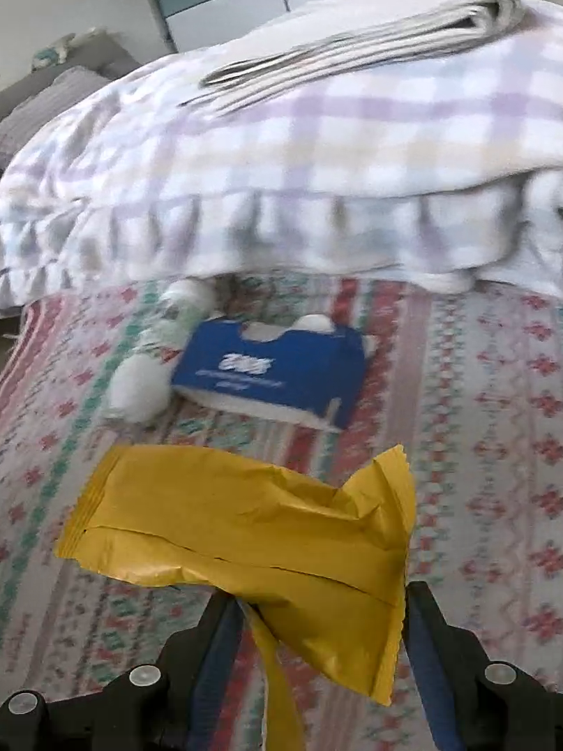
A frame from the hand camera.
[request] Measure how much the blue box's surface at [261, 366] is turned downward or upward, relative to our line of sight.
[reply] 38° upward
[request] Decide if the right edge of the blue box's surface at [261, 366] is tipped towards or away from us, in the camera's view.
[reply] Towards us
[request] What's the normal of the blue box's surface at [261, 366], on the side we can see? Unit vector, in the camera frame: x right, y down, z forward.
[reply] (-0.28, -0.57, -0.77)
